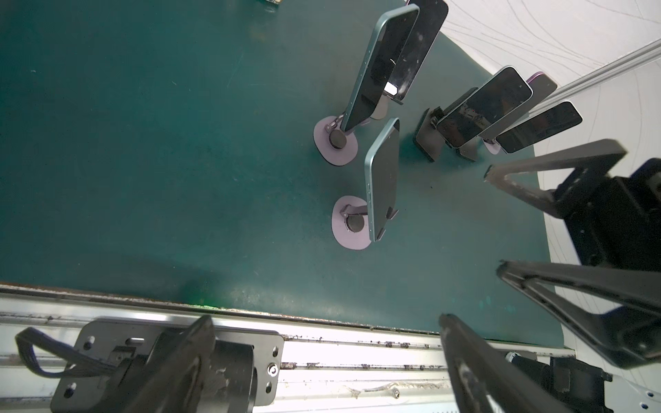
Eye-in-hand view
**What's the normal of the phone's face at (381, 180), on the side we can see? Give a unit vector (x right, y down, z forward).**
(0.83, 0.33, -0.44)

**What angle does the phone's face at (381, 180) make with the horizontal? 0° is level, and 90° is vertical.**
45°

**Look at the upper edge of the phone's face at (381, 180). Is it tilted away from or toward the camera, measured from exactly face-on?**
Toward

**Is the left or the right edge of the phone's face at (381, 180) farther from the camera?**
Right

